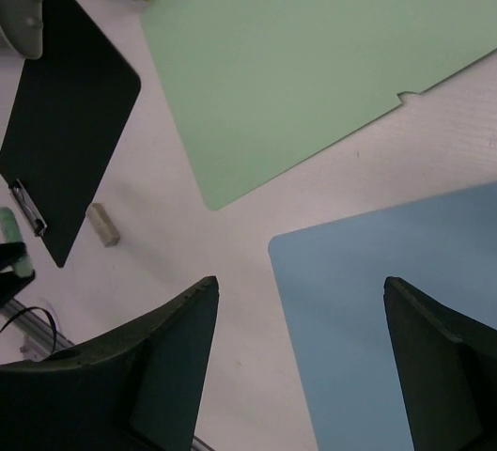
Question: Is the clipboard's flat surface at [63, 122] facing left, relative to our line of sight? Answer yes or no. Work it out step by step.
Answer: Normal (right, down, forward): [-0.63, 0.12, -0.77]
Result: Yes.

